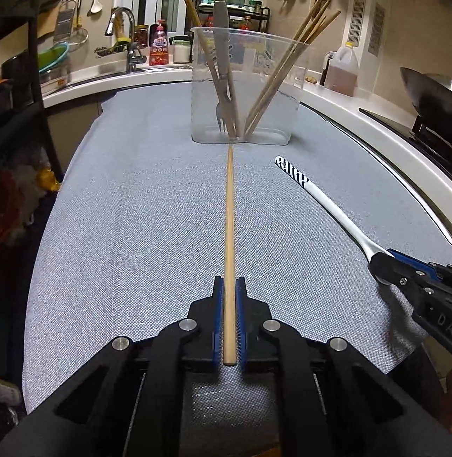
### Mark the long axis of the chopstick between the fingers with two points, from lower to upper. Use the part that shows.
column 229, row 365 and column 230, row 143

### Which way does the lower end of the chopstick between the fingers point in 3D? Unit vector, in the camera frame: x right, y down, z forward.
(-0.02, 0.70, -0.71)

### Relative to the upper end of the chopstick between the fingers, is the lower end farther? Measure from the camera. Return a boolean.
false

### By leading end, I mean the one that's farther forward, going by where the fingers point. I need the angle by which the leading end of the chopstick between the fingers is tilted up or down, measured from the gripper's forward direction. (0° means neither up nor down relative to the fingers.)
up by 29°

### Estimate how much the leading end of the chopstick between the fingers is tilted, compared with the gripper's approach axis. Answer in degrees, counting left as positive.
0

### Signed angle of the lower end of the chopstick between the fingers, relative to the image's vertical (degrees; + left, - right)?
0

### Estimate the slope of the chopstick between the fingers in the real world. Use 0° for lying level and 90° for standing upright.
3°

